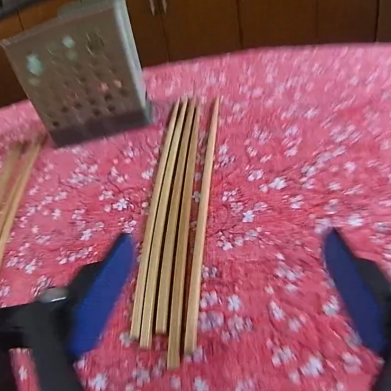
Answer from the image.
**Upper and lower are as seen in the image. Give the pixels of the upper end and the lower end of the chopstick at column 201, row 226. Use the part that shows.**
column 217, row 96 and column 188, row 354

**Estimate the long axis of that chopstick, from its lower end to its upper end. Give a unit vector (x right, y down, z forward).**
(0.12, -0.78, 0.62)

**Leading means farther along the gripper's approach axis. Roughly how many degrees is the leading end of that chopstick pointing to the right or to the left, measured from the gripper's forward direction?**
to the right by 2°

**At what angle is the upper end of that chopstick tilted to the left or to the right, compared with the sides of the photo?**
to the right by 6°

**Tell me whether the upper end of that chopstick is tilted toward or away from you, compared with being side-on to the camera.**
away from me

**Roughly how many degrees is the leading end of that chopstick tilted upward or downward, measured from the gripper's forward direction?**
upward by 29°

